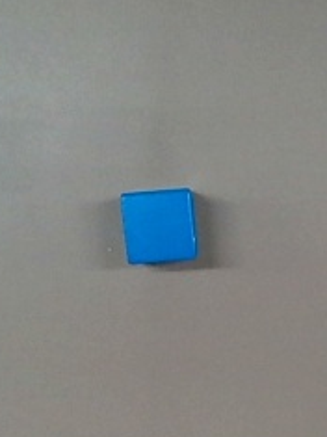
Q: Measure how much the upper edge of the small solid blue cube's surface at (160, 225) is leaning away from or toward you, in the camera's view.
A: toward me by 4°
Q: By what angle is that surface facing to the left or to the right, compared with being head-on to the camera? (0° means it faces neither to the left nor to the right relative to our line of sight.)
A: to the left by 5°
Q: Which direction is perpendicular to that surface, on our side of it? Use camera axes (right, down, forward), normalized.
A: x=-0.08, y=0.06, z=-0.99
